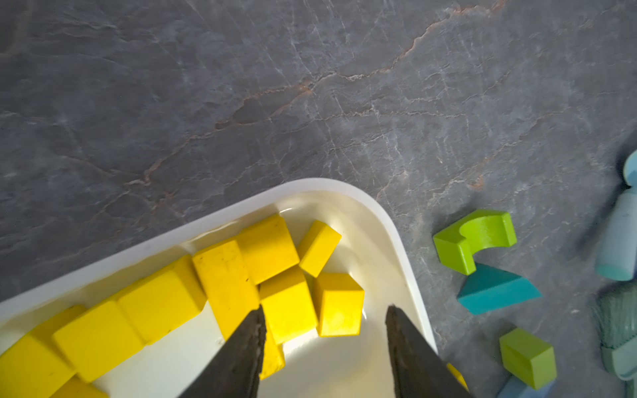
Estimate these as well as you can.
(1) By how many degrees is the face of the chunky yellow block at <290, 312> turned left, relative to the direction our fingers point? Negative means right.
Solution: -16
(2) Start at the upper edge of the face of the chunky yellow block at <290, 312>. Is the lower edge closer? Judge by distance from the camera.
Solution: nope
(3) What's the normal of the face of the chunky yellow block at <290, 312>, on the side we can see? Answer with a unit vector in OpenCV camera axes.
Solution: (0.24, 0.09, -0.97)
